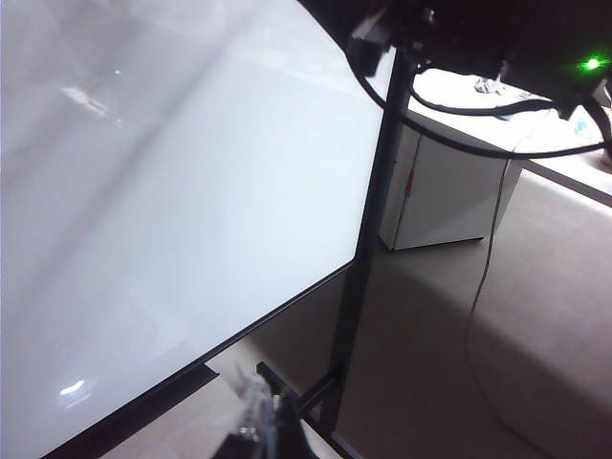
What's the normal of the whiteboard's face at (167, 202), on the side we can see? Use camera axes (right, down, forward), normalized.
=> (0.70, 0.44, -0.56)
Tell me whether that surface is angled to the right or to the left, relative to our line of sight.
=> Right.
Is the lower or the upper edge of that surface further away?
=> Lower.
